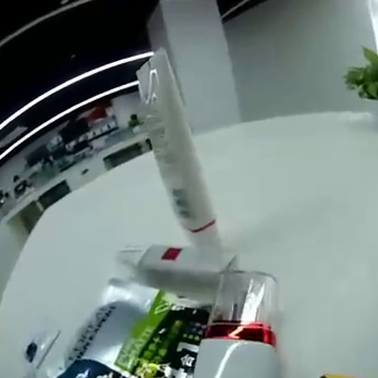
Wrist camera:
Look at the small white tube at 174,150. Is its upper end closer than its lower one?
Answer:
Yes
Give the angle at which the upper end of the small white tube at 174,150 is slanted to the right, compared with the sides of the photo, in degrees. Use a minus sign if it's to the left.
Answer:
-17
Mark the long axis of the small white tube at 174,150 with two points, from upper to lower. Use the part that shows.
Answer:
147,53 and 206,250
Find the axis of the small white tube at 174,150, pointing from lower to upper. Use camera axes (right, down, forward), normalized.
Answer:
(-0.29, -0.90, -0.33)
